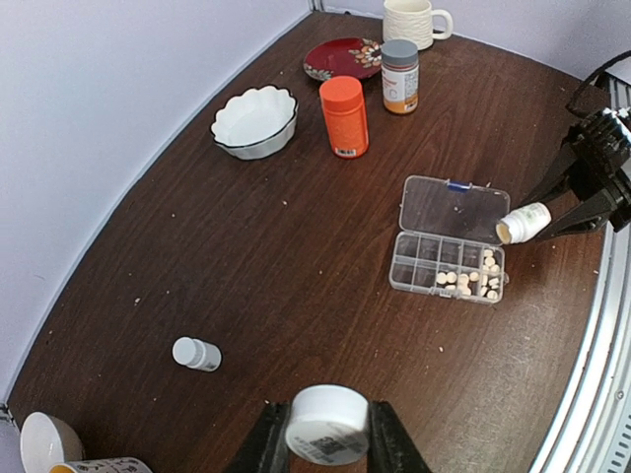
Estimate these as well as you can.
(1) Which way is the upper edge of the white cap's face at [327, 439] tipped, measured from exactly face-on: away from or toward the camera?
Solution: toward
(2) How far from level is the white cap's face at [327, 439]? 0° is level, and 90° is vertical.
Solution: 49 degrees
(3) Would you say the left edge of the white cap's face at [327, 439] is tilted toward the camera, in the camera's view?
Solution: no
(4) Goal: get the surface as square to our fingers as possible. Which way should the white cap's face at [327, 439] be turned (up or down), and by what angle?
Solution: turn it 1 degree down
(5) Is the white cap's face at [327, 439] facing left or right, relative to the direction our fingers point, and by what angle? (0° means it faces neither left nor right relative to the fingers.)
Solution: 5 degrees left
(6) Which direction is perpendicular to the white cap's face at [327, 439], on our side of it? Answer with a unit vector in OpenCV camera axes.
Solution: [-0.12, 0.37, -0.92]
